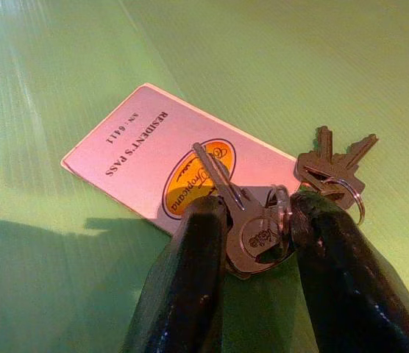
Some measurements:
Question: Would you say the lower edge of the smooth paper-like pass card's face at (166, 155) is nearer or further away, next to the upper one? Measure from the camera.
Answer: nearer

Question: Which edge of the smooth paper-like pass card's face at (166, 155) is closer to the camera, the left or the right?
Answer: right

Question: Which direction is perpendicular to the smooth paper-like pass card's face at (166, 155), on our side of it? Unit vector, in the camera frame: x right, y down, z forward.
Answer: (-0.07, -0.52, -0.85)

